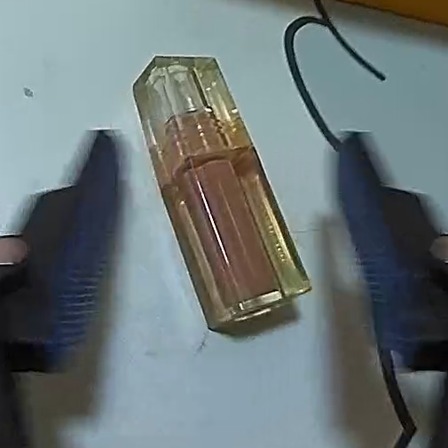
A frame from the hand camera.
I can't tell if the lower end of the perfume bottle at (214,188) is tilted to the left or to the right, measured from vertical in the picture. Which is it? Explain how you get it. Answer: Ends: lower (267,319); upper (164,54)
Result: To the right.
